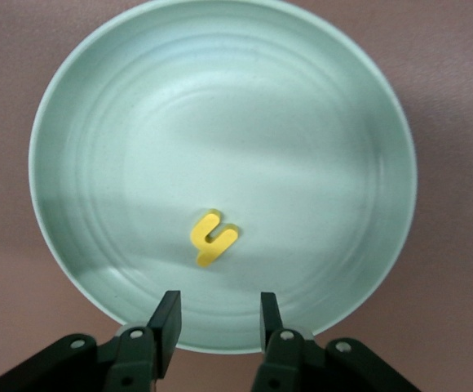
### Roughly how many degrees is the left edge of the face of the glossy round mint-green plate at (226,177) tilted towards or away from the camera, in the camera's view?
Away by 3 degrees.

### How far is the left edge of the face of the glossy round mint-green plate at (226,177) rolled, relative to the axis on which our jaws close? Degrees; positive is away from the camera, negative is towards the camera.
1

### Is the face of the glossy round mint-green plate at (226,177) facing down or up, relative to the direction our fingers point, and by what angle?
Down by 18 degrees.

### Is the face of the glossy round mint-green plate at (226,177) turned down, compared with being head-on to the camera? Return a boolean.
True

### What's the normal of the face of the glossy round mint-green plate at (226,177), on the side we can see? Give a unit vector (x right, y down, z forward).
x=-0.02, y=0.37, z=-0.93

